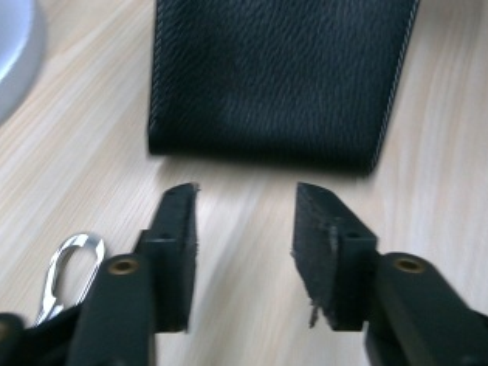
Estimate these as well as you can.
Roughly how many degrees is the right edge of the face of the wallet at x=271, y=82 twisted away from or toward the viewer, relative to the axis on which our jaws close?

3° toward the viewer

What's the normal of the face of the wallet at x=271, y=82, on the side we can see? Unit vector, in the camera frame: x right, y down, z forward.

x=0.03, y=0.08, z=-1.00

